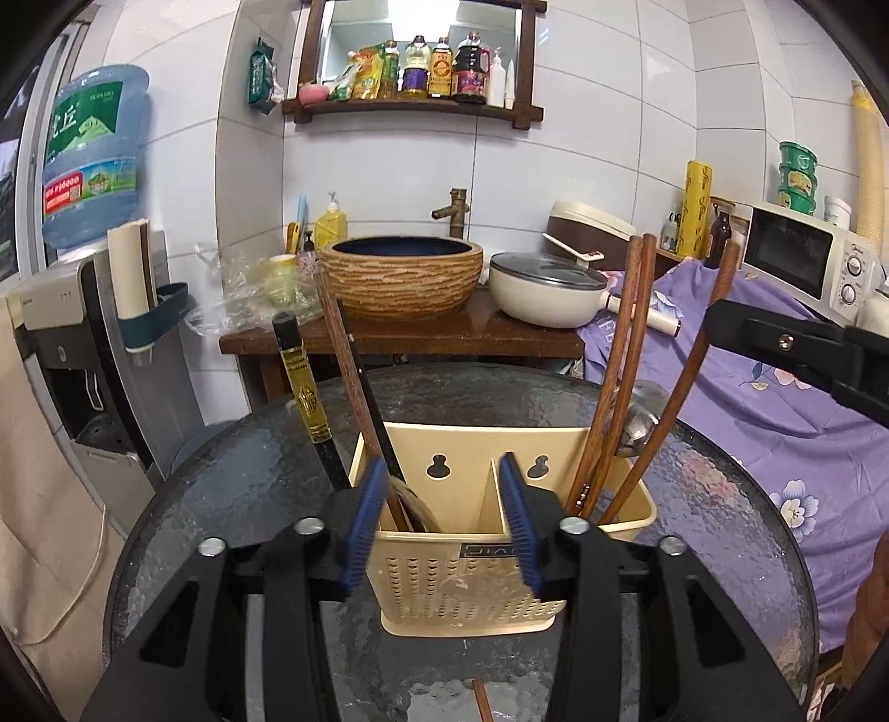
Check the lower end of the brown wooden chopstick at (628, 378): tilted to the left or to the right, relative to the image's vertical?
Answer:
Left
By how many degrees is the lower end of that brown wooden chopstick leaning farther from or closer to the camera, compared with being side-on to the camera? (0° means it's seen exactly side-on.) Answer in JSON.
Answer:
{"direction": "farther", "degrees": 3}
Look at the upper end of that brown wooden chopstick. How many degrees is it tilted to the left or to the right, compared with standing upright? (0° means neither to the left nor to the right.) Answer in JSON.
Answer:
{"direction": "left", "degrees": 7}
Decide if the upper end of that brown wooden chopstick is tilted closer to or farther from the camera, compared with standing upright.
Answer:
Farther
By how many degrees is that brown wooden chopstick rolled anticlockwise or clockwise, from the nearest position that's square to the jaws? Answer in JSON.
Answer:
{"direction": "clockwise", "degrees": 10}
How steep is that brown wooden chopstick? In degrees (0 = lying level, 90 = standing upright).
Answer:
68 degrees
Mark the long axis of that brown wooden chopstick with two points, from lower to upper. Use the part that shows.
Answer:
(584, 517) and (650, 234)
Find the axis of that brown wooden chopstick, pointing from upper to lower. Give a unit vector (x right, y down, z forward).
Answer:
[-0.18, 0.98, 0.11]
